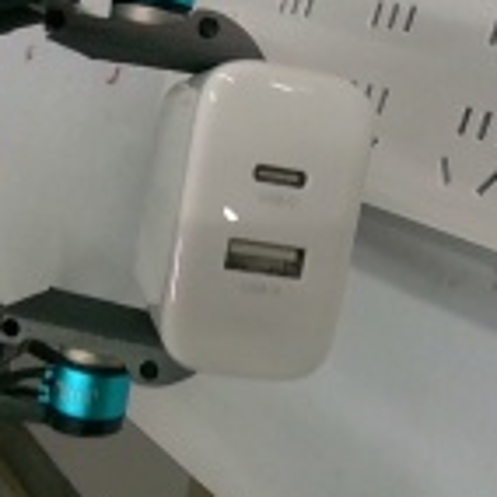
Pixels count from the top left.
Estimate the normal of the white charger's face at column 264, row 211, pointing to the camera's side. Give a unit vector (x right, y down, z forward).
[0.13, 0.18, -0.98]
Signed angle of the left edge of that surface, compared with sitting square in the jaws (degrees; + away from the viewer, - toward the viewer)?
-4
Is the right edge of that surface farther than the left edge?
yes
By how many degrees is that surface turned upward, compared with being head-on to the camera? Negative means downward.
-8
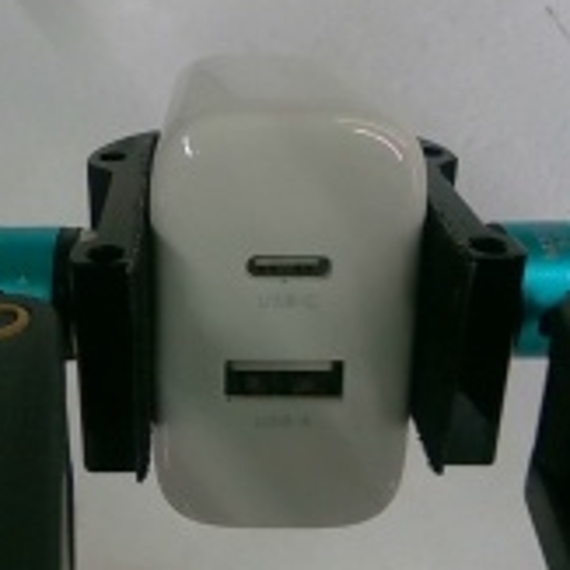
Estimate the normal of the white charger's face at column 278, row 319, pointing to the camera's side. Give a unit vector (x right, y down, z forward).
[0.09, 0.41, -0.91]
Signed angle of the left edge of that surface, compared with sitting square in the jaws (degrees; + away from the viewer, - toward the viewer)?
2
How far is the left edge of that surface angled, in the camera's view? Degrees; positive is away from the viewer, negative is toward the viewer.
-5
